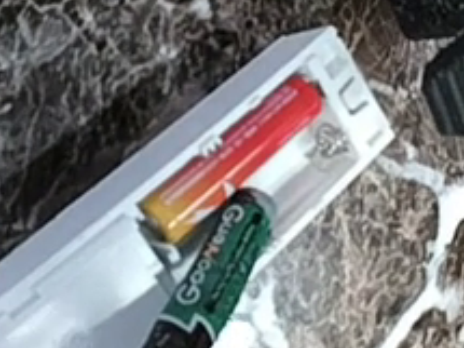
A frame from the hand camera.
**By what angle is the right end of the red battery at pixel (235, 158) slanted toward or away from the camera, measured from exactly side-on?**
away by 24 deg

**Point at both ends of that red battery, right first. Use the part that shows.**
(315, 87) and (155, 228)

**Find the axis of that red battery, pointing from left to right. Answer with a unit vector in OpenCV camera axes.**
x=0.69, y=-0.61, z=0.38

